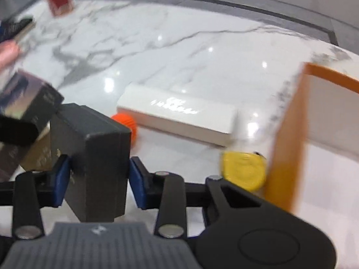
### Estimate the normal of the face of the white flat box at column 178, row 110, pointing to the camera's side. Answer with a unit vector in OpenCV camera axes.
[0.00, -0.56, -0.83]

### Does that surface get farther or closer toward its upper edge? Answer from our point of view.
Farther.

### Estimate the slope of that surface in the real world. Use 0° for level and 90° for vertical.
0°.

